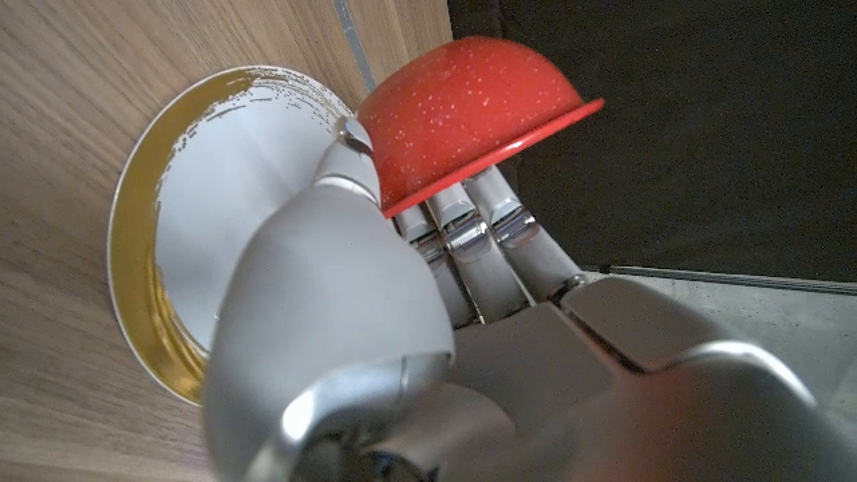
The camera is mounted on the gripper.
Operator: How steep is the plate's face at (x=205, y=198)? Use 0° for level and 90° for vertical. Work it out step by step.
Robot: Normal (right, down, forward): [0.91, 0.16, -0.39]
Up: [0.89, 0.13, -0.43]
Result: 3 deg
